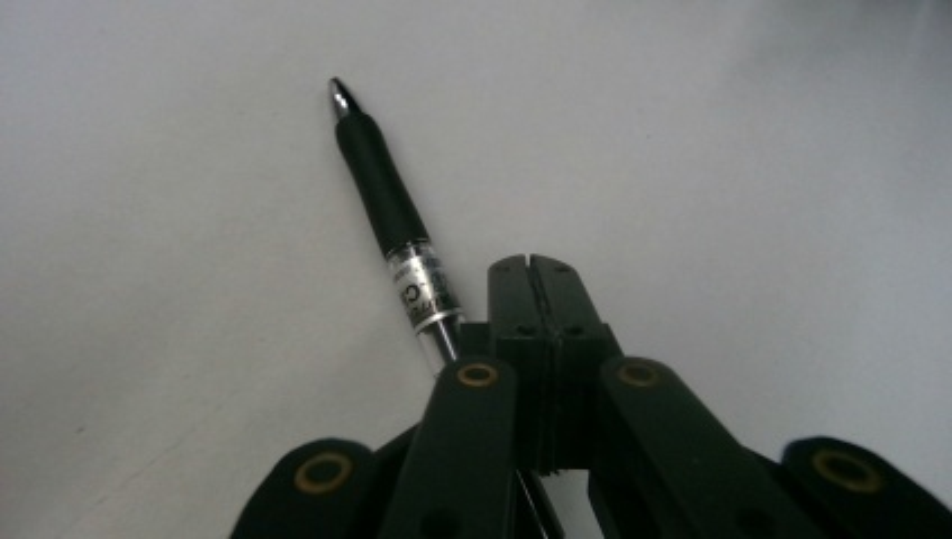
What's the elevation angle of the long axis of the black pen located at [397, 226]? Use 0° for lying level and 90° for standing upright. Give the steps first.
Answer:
Ends: upper [333, 78]; lower [456, 361]
Axis, lower to upper (right, down, forward): x=-0.41, y=-0.87, z=0.26
Up: x=0.04, y=-0.34, z=-0.94
Result: 2°.
